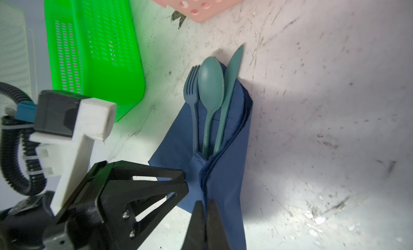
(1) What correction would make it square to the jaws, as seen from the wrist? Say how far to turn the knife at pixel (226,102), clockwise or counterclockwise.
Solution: turn it 12° counterclockwise
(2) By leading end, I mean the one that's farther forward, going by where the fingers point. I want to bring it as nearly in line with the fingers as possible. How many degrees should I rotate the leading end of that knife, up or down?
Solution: turn it 68° down
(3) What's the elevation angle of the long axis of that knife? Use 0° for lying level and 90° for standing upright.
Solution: 7°
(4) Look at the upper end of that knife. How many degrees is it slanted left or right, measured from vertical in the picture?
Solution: 11° right
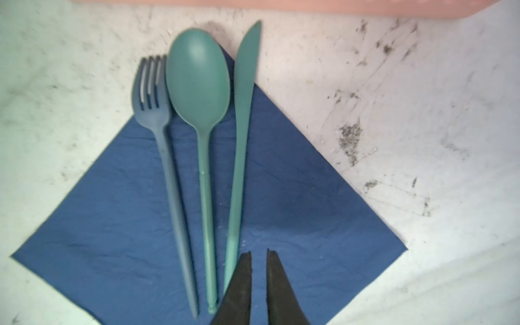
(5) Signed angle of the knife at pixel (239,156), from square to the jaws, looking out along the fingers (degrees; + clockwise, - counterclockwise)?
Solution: 5
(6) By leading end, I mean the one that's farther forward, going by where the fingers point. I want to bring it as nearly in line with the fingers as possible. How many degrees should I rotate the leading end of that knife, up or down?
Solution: turn it 68° down
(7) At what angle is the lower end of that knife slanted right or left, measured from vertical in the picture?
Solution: 4° left
